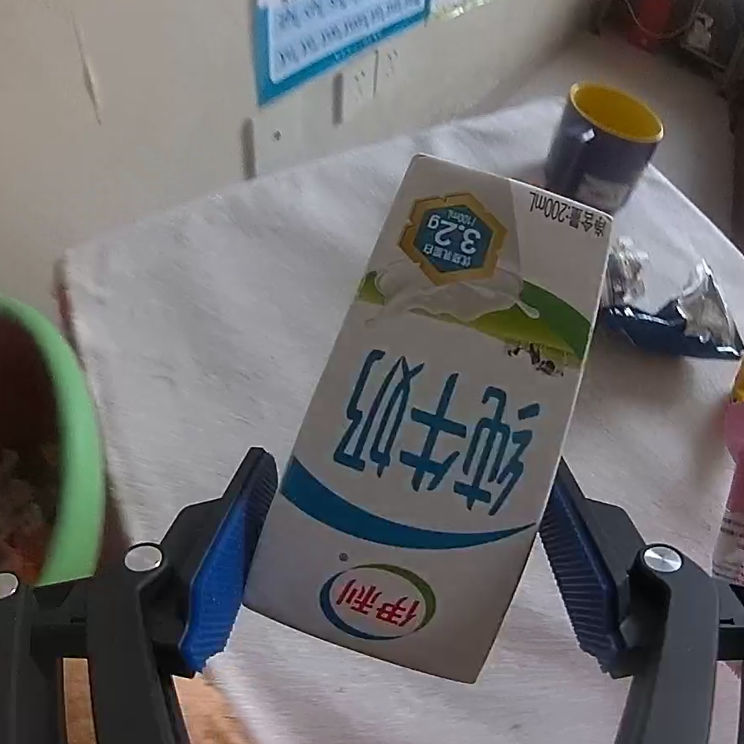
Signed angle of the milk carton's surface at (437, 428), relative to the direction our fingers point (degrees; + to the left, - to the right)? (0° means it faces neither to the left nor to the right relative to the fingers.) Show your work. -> Normal (right, down, forward): (-0.07, -0.22, -0.97)
Fingers: (0.04, -0.34, 0.94)
Result: 2
